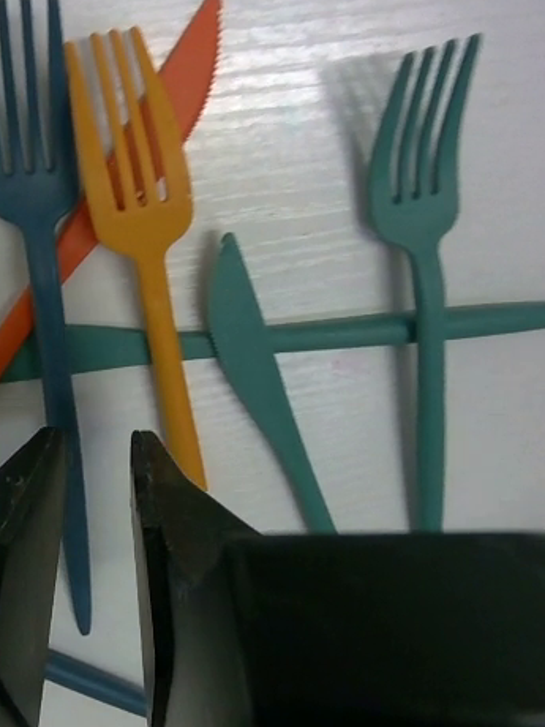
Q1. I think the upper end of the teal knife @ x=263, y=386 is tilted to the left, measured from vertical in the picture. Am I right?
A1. Yes

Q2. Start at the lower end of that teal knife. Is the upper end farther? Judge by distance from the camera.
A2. No

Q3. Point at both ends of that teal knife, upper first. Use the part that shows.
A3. x=204, y=244 and x=324, y=534

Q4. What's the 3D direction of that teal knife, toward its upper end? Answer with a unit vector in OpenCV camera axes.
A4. (-0.32, -0.81, -0.49)

